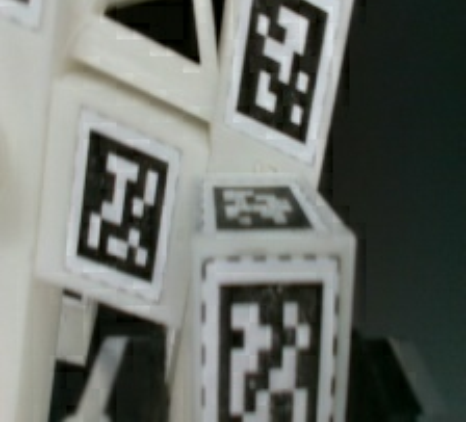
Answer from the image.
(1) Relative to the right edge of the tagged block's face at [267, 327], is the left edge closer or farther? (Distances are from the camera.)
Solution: Closer.
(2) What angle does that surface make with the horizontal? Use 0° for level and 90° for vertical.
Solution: 4 deg.
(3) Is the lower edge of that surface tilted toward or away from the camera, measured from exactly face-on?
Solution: Away from the camera.
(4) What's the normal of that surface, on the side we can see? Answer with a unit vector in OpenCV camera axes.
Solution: [0.11, 0.27, -0.96]
